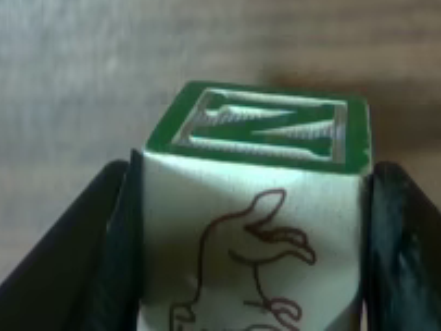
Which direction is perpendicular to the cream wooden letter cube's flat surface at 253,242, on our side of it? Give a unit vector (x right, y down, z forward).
[-0.17, 0.38, -0.91]

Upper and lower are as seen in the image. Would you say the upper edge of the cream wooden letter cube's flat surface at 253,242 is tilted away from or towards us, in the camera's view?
Towards us.

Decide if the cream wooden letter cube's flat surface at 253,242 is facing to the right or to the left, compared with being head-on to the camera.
To the left.

